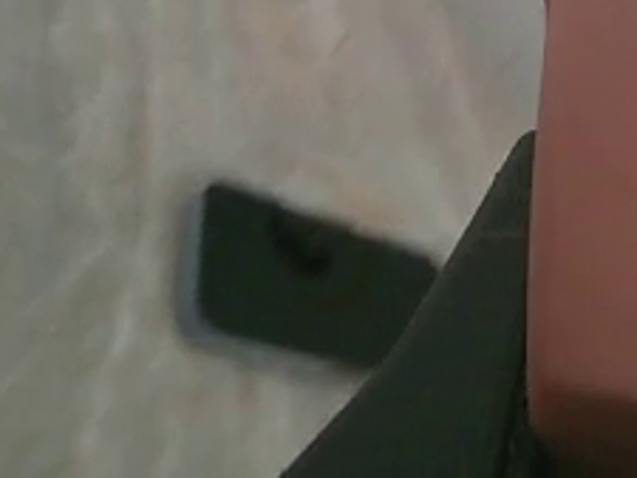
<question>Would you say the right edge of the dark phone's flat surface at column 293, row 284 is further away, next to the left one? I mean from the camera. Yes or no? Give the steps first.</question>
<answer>Normal (right, down, forward): x=0.63, y=-0.42, z=-0.66
Result: Yes</answer>
